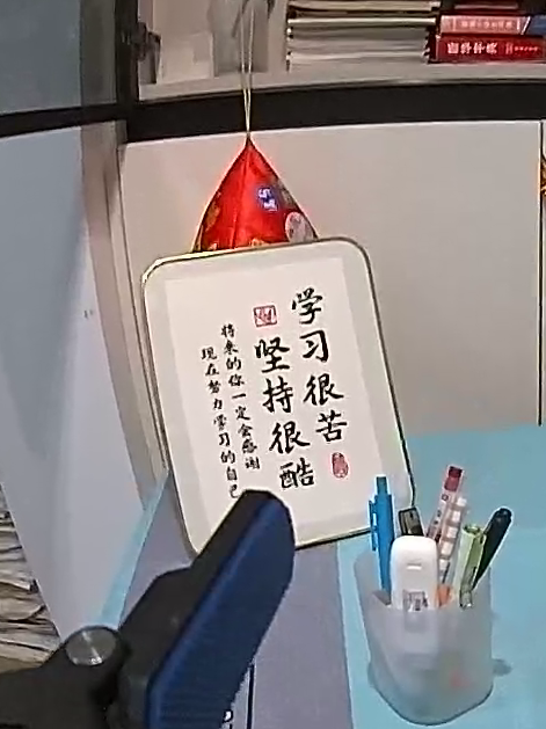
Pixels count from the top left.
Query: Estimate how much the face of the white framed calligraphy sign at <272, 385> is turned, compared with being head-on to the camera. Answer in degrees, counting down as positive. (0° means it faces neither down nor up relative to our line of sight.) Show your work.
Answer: Normal (right, down, forward): (0.10, -0.10, -0.99)
Result: -4
